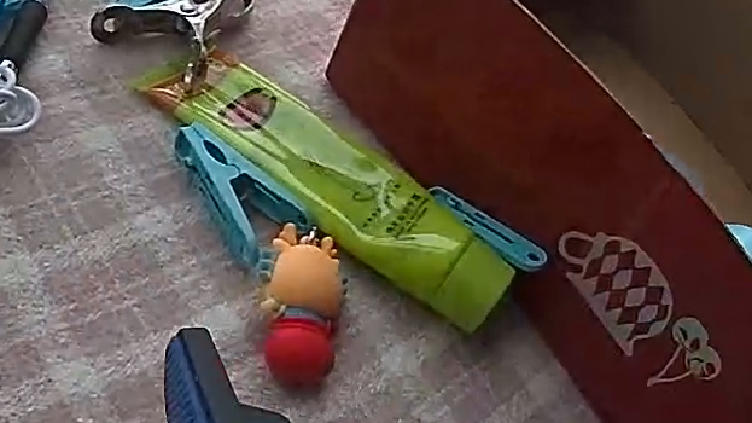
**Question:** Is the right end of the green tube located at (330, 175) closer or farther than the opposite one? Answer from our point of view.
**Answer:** closer

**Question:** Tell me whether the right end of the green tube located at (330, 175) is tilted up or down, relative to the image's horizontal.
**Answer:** down

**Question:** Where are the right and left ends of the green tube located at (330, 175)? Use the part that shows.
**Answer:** (492, 308) and (161, 47)

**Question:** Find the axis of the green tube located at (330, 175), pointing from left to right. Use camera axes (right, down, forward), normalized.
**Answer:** [0.77, 0.60, -0.23]

